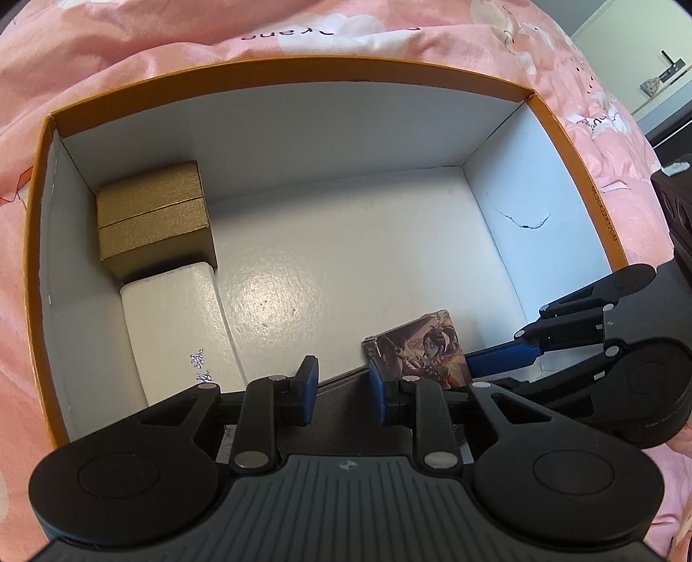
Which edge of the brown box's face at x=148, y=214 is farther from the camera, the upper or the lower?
Upper
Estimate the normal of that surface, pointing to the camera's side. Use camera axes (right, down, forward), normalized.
[0.33, -0.28, -0.90]
